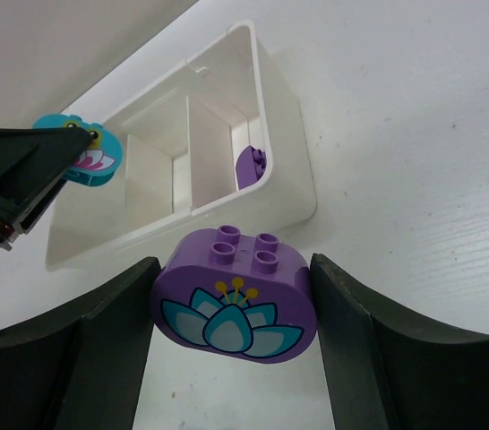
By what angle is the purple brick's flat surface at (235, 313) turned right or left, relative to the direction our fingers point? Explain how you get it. Normal (right, down, forward): [-0.09, 0.48, -0.87]
Fingers: [0.00, -0.76, 0.65]
Result: 5° left.
